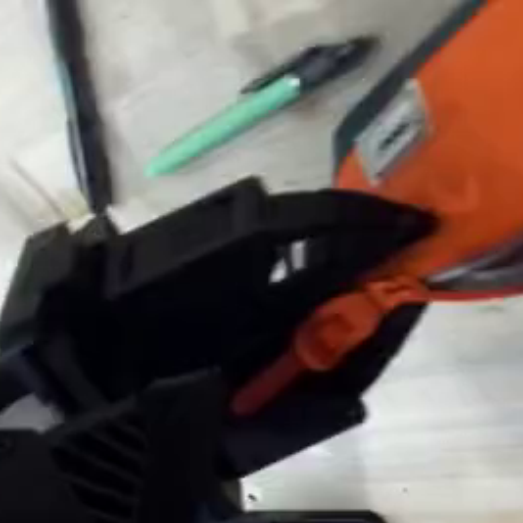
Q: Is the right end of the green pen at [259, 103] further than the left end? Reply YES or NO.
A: NO
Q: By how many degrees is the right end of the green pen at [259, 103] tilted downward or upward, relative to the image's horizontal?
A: Up by 32°.
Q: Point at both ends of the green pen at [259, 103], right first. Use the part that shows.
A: [372, 31] and [146, 174]
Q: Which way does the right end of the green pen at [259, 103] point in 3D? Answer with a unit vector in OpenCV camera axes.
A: (0.63, -0.26, -0.73)
